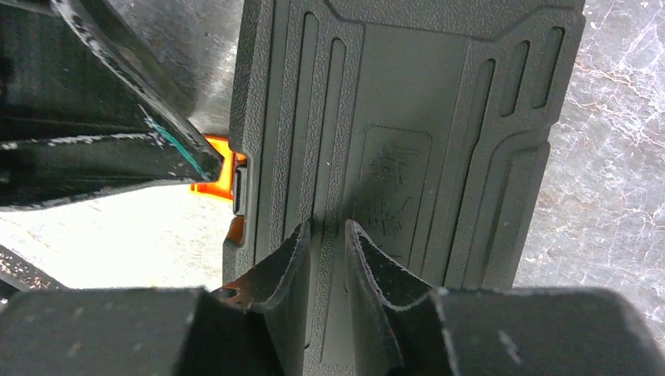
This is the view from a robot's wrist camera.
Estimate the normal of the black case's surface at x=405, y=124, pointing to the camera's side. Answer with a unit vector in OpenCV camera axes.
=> x=0.00, y=0.22, z=-0.97
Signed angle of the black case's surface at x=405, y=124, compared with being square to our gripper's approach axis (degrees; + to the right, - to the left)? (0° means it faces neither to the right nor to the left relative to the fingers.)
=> 0
